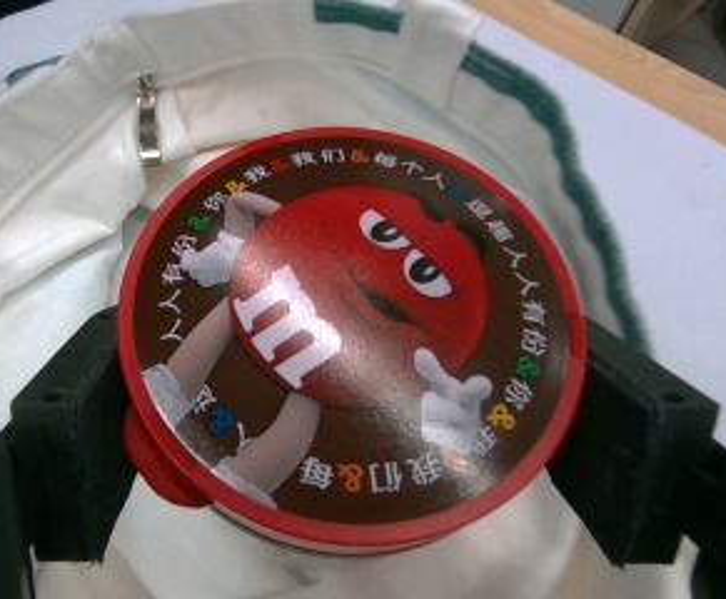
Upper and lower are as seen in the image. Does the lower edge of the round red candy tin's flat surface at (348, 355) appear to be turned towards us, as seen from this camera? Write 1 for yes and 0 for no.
1
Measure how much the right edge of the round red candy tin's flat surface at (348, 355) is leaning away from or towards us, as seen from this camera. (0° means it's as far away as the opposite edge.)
away from us by 7°
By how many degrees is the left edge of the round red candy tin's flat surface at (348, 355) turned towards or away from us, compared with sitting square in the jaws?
0°
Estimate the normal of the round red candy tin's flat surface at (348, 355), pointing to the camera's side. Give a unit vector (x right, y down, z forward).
[0.14, -0.45, -0.88]
